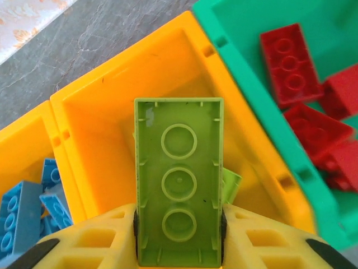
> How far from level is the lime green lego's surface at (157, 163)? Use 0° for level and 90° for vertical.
17 degrees.
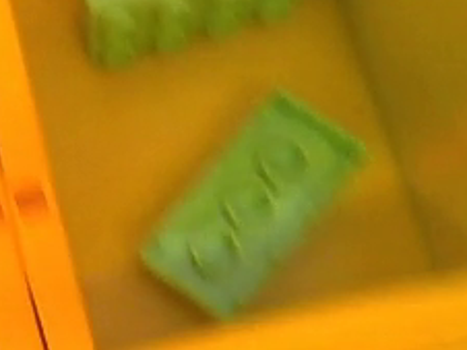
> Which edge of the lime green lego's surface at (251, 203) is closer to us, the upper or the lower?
Lower.
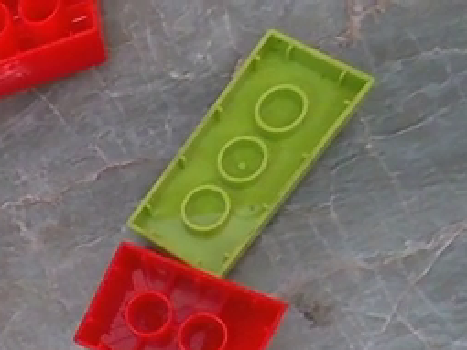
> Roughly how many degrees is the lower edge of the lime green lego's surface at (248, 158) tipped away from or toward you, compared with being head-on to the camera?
Toward by 18 degrees.
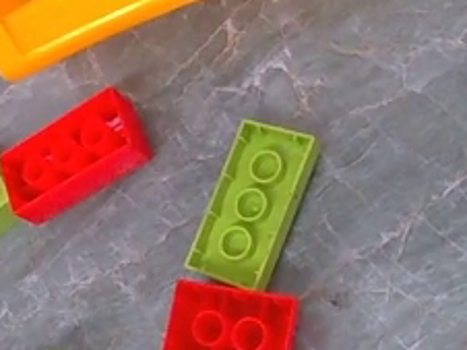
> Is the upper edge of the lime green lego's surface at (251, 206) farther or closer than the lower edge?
Farther.
